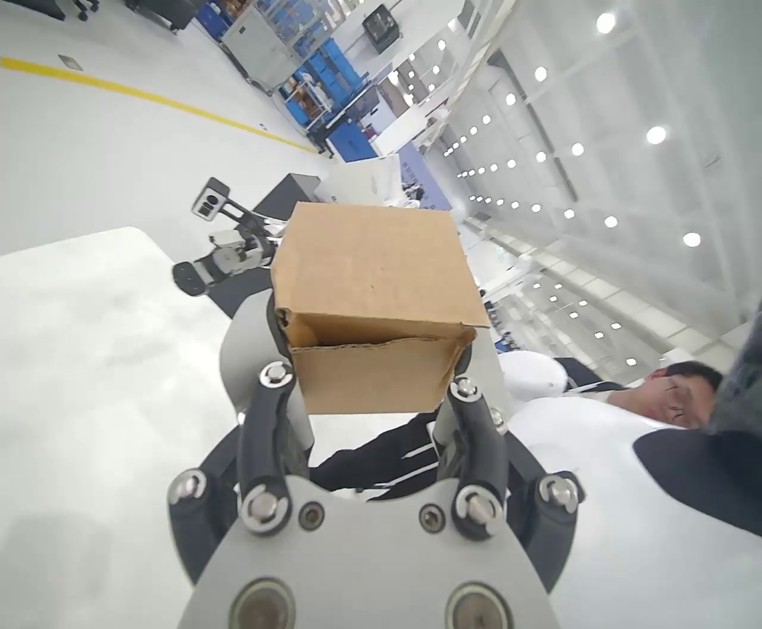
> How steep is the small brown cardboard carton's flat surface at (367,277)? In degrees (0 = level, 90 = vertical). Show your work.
Normal (right, down, forward): x=0.09, y=-0.62, z=-0.78
Up: x=0.78, y=-0.54, z=-0.32
Result: 49°
